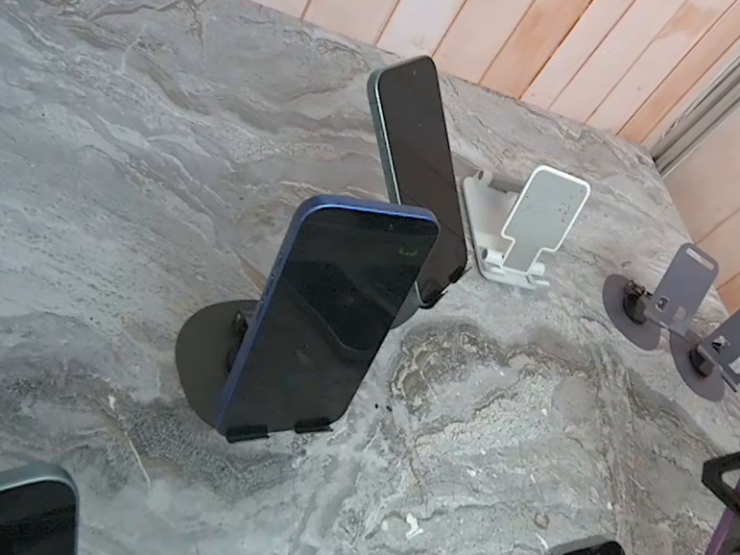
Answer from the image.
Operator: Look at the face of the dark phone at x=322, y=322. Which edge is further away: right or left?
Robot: Right.
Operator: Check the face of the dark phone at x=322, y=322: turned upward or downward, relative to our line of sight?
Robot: Down.
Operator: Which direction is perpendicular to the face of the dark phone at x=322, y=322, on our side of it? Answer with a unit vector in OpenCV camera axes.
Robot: [0.34, 0.69, -0.64]
